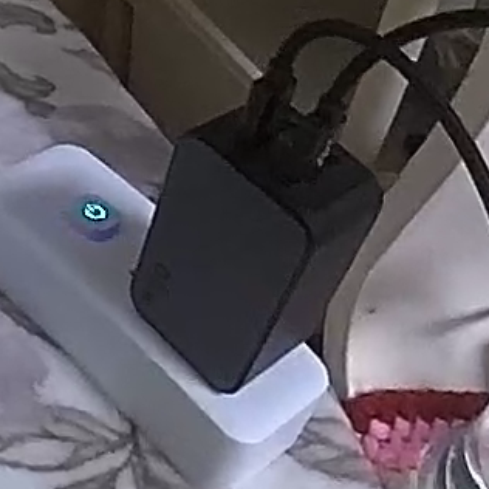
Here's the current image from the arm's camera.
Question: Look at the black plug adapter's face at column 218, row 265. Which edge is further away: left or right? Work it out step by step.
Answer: Normal (right, down, forward): x=-0.58, y=0.38, z=-0.72
Result: left

